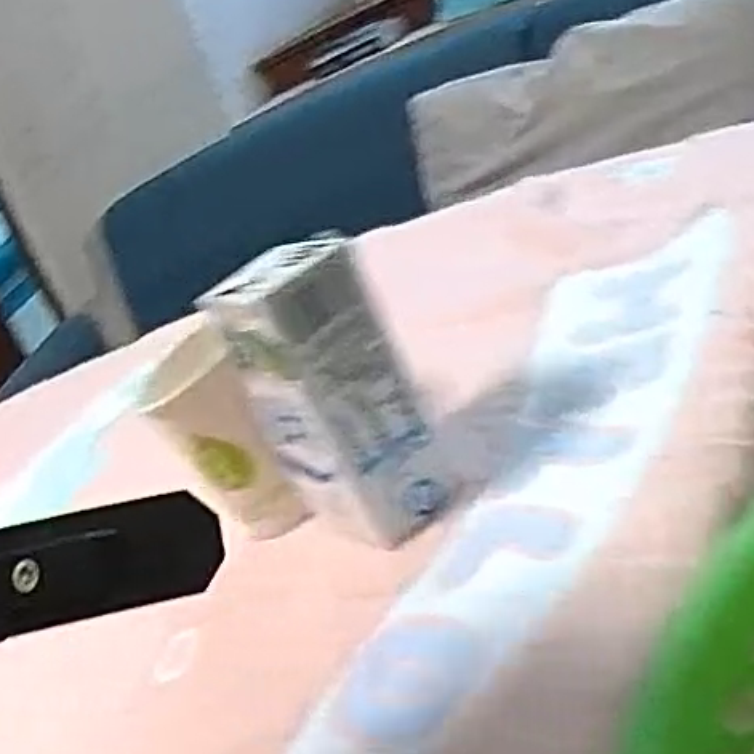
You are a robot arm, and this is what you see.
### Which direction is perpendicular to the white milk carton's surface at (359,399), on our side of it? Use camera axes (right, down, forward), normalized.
x=0.47, y=0.10, z=-0.87

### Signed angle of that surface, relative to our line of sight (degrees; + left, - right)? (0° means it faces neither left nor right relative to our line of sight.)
-28

